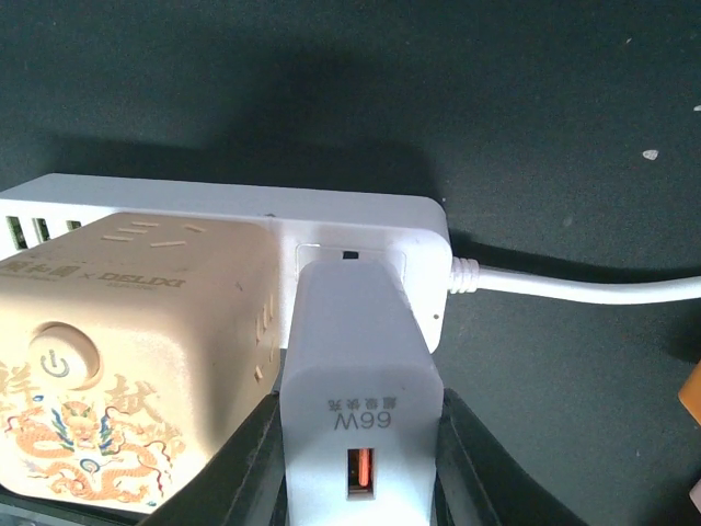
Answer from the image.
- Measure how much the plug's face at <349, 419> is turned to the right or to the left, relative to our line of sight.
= To the right by 7 degrees
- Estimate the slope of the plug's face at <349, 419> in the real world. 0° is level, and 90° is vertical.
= 13 degrees
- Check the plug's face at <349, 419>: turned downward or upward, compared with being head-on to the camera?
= Downward
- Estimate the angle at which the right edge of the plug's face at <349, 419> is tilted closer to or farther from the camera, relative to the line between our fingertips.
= Farther from the camera by 6 degrees
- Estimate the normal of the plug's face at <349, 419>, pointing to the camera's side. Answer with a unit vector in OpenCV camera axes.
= (0.10, 0.32, -0.94)
